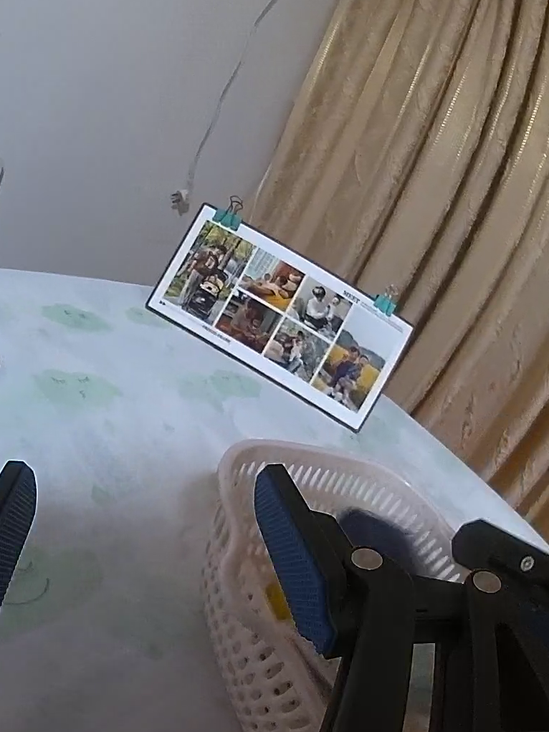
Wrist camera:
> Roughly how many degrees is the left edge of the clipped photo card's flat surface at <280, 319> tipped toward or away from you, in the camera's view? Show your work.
Normal (right, down, forward): x=0.09, y=0.04, z=-1.00
Result: 6 deg toward.
